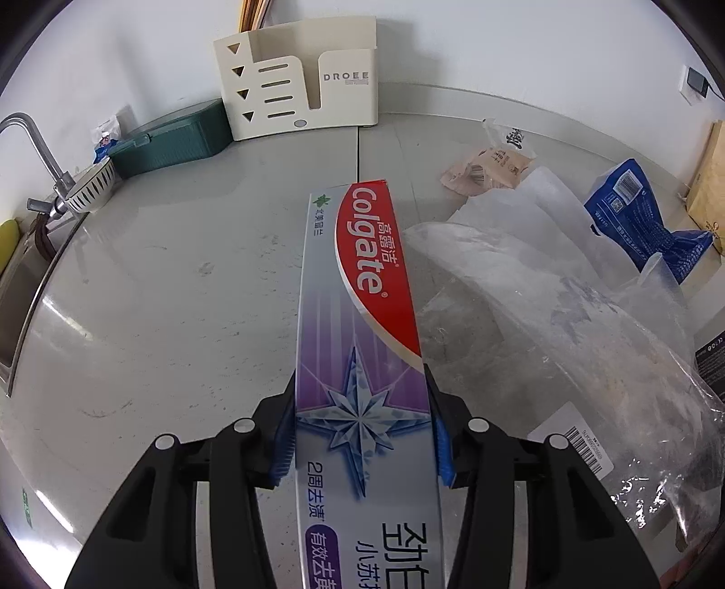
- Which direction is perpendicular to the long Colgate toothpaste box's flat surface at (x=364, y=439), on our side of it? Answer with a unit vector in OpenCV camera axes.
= (-0.01, -0.62, -0.78)
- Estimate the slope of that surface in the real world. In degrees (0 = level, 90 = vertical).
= 5 degrees
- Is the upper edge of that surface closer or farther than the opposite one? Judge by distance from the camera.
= farther
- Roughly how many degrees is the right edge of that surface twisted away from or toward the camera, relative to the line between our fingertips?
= toward by 1 degree
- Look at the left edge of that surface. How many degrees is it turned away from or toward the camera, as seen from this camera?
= 0 degrees
